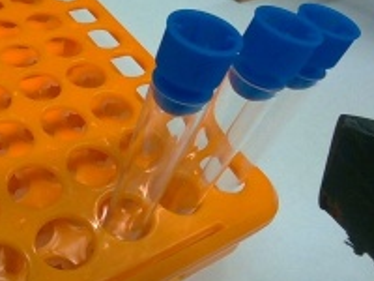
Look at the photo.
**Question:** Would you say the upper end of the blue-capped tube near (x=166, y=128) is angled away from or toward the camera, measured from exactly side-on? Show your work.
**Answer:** Ends: upper (x=211, y=15); lower (x=121, y=239)
Axis, lower to upper (right, down, forward): (0.29, -0.60, -0.75)
Result: Toward.

